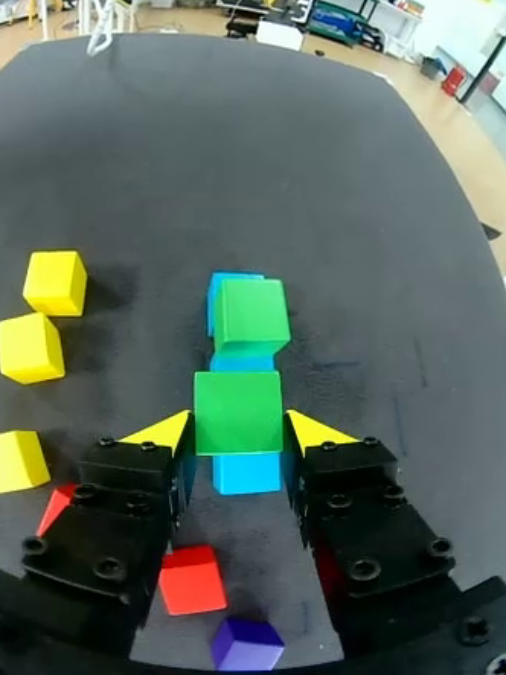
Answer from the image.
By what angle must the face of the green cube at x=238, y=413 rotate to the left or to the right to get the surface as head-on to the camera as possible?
Turn it 6° left.
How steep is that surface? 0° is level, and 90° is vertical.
4°.
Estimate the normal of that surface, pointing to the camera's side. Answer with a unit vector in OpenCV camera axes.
[0.15, -0.32, -0.93]
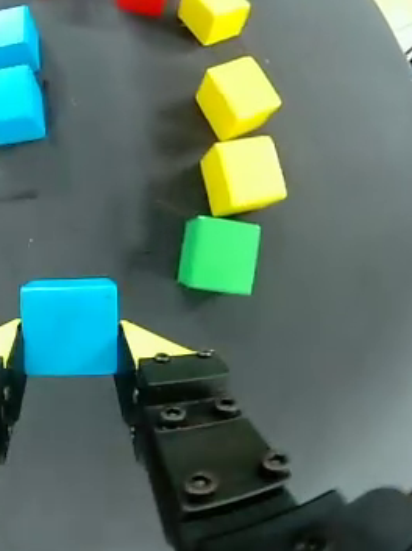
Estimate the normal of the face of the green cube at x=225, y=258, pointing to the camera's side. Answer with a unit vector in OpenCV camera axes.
[0.26, 0.03, -0.97]
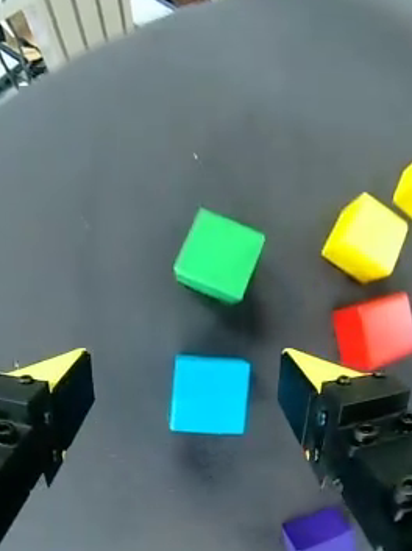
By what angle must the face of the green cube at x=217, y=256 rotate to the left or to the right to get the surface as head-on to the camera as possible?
Turn it 4° left.
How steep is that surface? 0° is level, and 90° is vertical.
2°.
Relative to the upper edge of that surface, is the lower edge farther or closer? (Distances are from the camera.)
Closer.
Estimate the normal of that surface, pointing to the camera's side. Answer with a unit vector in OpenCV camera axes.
[0.04, -0.16, -0.99]
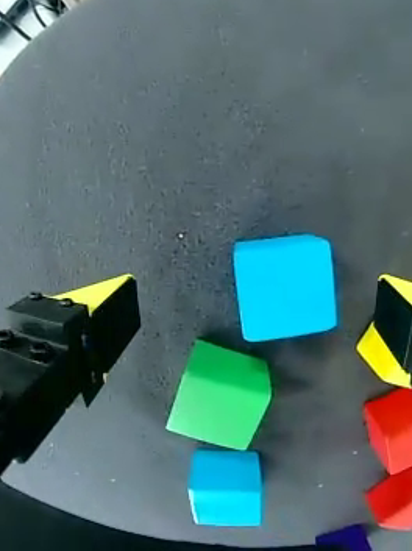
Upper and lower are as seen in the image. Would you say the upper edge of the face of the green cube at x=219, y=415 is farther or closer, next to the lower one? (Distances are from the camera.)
Closer.
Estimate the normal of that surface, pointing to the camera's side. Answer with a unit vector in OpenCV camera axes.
[-0.13, 0.19, -0.97]
